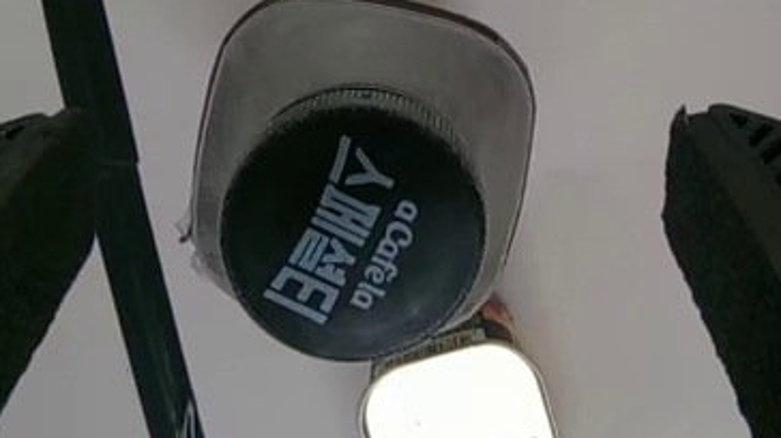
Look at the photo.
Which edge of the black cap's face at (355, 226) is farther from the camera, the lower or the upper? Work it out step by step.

Normal (right, down, forward): x=-0.01, y=0.25, z=-0.97
Result: the lower edge

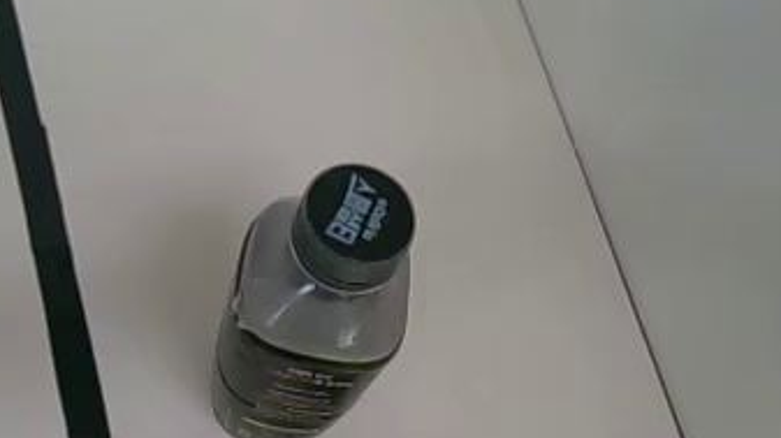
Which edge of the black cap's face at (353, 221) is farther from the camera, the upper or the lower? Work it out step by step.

Normal (right, down, forward): x=0.29, y=-0.53, z=-0.80
Result: the upper edge

